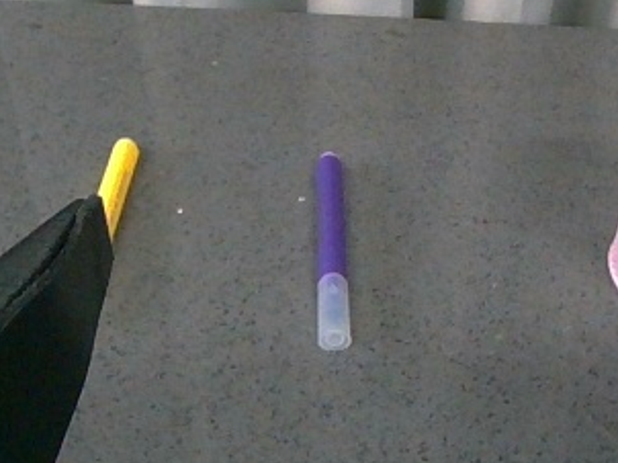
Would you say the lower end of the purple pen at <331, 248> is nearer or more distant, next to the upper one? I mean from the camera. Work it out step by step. Ends: lower <334, 349>; upper <328, 152>
Axis, upper to lower (right, down, forward): [0.00, 0.65, -0.76]
Result: Nearer.
